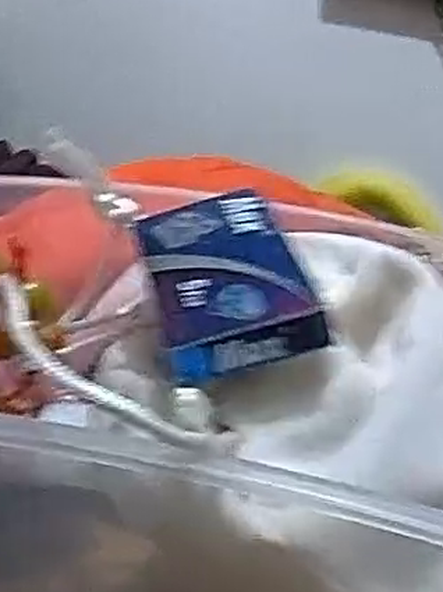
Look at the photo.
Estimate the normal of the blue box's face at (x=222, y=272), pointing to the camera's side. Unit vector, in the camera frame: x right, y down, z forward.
[-0.24, -0.79, -0.56]
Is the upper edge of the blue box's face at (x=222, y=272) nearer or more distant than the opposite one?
more distant
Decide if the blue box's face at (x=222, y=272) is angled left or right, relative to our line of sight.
left
